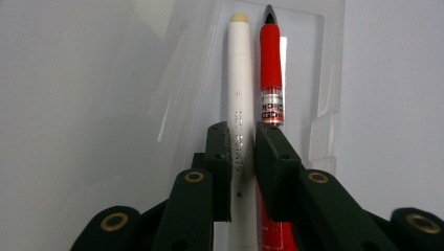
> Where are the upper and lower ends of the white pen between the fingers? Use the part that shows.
(238, 12) and (244, 250)
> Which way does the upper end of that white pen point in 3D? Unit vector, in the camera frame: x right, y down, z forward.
[0.00, -0.97, 0.24]
